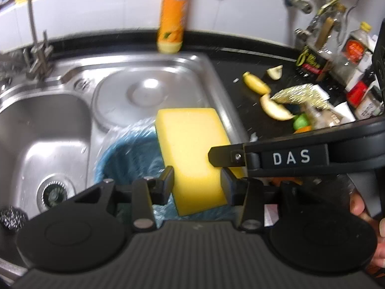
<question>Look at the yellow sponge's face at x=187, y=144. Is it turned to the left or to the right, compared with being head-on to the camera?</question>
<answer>Right</answer>
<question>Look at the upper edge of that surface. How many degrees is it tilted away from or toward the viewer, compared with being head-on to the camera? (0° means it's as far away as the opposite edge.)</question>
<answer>Away by 33 degrees</answer>
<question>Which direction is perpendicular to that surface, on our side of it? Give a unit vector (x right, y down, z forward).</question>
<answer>[0.17, -0.54, -0.82]</answer>
